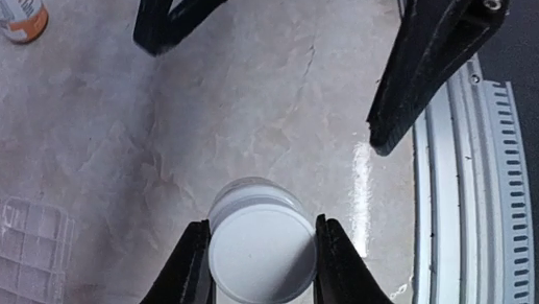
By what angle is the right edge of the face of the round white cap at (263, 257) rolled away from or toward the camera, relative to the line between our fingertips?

6° away.

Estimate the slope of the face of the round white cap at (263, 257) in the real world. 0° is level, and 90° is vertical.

18°.

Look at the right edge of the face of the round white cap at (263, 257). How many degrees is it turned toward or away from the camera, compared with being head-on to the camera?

6° away.

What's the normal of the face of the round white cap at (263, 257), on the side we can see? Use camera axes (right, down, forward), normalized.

x=0.12, y=0.00, z=-0.99

